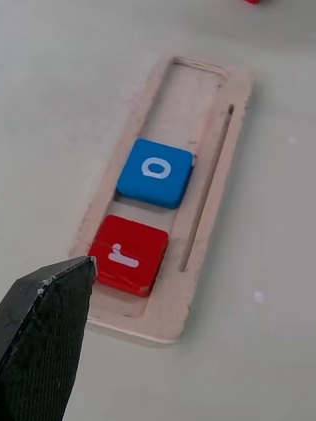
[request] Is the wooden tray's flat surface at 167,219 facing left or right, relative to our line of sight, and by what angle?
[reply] Left by 2 degrees.
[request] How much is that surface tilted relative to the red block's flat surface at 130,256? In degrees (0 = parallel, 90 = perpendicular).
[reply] 2 degrees.
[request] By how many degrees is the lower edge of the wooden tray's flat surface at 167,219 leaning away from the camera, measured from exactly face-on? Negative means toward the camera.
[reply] -29
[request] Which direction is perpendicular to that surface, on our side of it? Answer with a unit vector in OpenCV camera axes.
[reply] x=-0.05, y=-0.50, z=-0.86
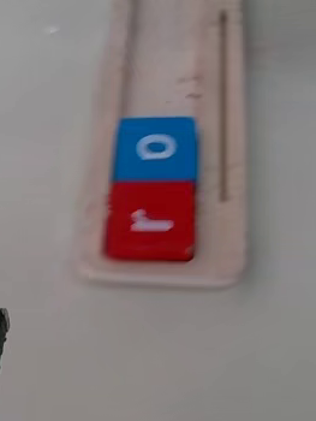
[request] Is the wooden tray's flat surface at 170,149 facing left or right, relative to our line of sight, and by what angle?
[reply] Left by 2 degrees.
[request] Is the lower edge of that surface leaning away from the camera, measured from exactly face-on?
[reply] No.
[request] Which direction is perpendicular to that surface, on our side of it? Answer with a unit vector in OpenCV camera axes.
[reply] x=-0.04, y=-0.58, z=-0.82
